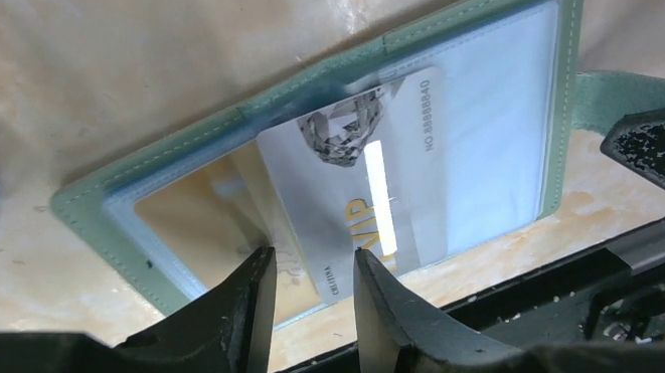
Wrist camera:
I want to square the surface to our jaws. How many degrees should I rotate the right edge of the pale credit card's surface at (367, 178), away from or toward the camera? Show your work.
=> Normal (right, down, forward): x=0.34, y=0.57, z=-0.75
Line between the fingertips: x=1.00, y=0.00, z=0.05
Result: Turn it toward the camera by 18°
